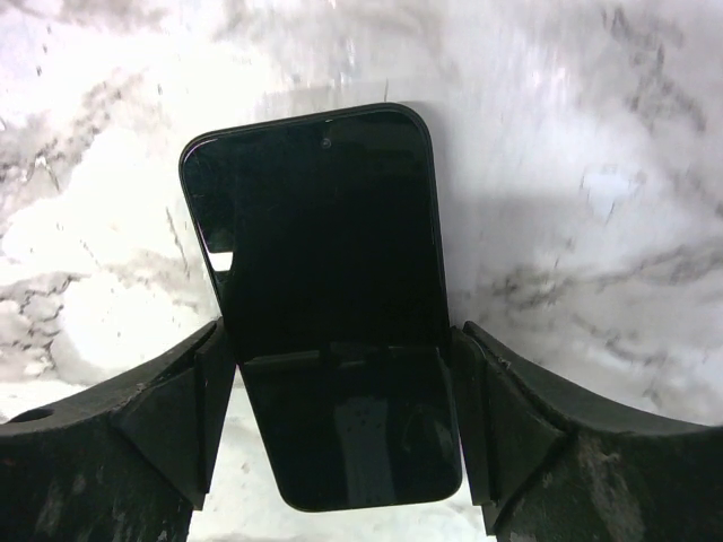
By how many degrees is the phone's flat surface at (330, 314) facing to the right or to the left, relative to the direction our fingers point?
to the left by 1 degree

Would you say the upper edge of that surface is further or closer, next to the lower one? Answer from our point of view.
closer

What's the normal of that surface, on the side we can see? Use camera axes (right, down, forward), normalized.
x=-0.03, y=0.36, z=-0.93

